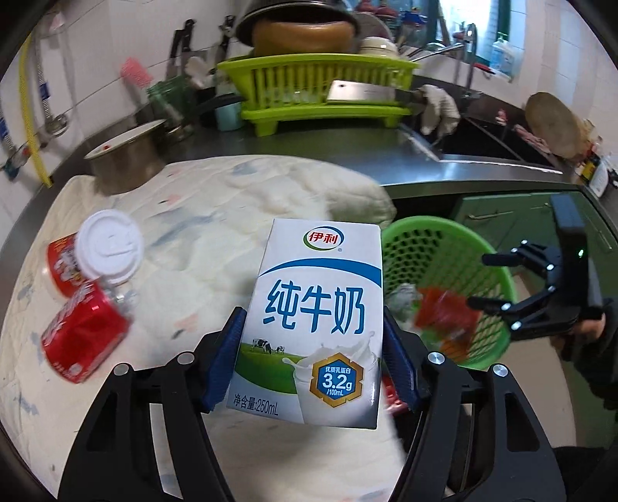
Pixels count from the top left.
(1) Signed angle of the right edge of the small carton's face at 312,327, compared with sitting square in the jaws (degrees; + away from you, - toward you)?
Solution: -4
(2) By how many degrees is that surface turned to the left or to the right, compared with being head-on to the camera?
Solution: Left by 4 deg.
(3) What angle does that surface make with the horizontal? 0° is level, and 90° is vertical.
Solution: 7 deg.
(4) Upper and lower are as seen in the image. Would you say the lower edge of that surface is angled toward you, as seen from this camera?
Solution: Yes.
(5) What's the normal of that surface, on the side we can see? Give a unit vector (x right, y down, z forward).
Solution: [-0.07, -0.57, -0.82]
